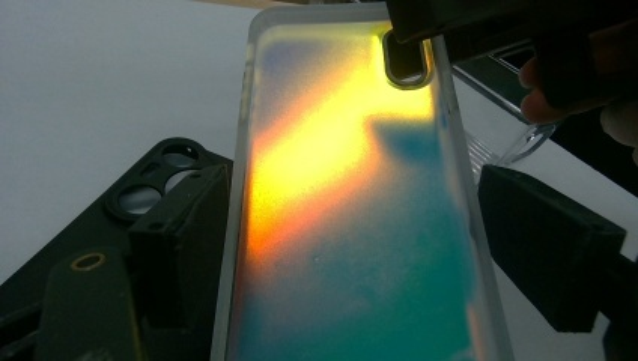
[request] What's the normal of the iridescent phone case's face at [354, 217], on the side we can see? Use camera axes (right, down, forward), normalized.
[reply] x=-0.08, y=-0.34, z=-0.94
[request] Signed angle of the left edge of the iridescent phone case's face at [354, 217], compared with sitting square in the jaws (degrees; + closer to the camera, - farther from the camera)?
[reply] -5
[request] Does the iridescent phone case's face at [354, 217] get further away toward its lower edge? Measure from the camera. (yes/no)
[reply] No
